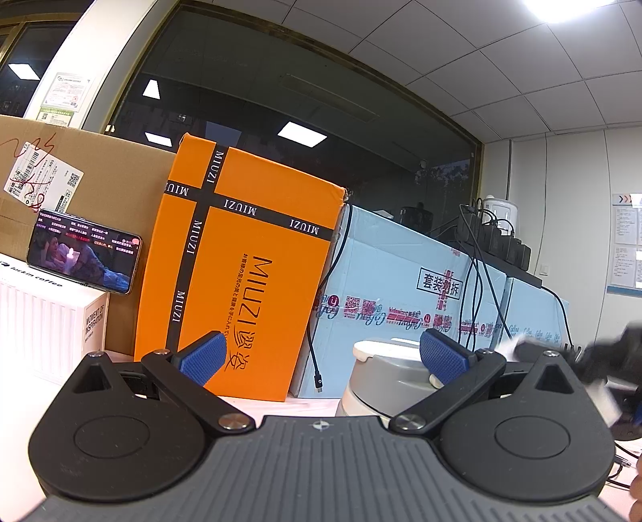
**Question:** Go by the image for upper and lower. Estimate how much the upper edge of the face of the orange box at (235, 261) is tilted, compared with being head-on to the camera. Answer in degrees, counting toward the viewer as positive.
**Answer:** 9

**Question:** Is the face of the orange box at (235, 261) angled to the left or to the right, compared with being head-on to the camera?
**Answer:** Right.

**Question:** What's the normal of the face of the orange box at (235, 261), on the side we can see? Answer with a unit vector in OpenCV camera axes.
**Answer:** x=0.41, y=0.15, z=-0.90

